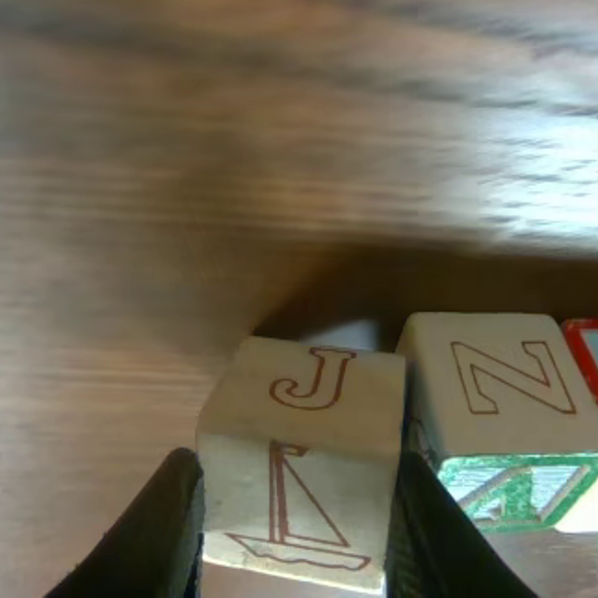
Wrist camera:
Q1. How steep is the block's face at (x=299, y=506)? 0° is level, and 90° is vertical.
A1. 28 degrees

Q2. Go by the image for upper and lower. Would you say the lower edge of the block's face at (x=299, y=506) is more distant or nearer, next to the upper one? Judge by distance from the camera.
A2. more distant

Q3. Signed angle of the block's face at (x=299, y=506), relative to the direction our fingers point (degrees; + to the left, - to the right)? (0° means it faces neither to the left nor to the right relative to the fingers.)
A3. 7

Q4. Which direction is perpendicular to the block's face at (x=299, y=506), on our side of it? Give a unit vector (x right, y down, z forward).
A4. (-0.12, 0.35, -0.93)

